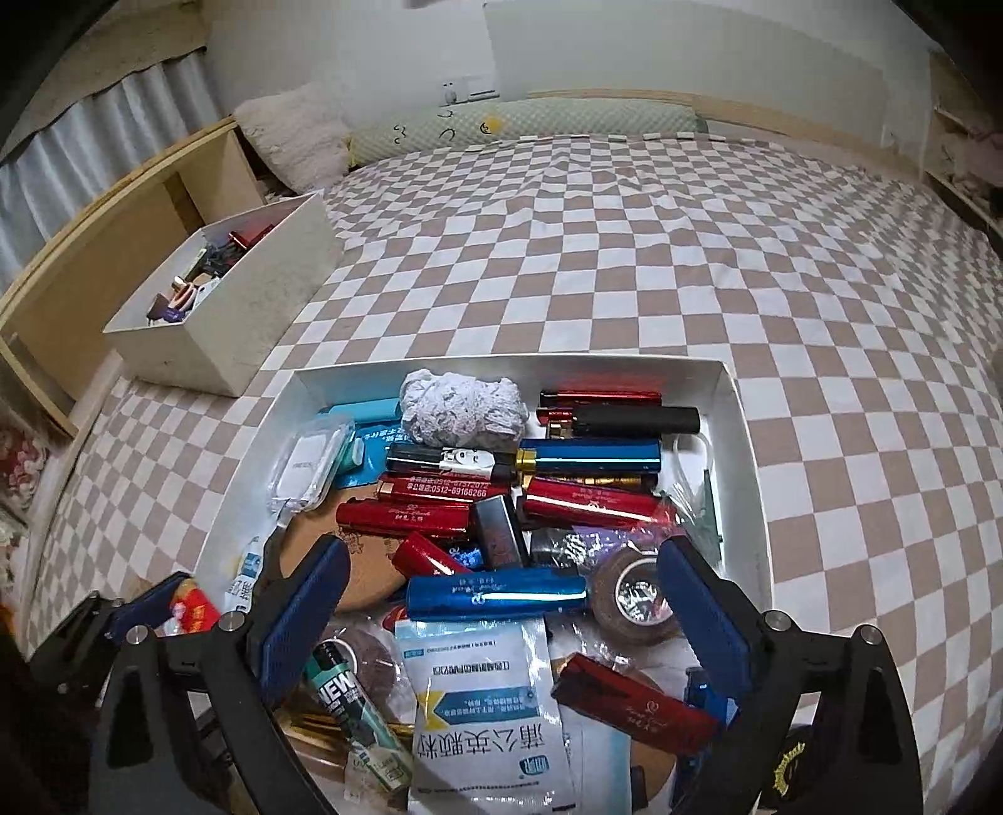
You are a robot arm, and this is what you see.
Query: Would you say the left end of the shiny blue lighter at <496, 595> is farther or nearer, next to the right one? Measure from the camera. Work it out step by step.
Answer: Ends: left <405, 599>; right <586, 586>
Axis, right to left (right, down, forward): x=-0.99, y=0.13, z=0.08
Result: Farther.
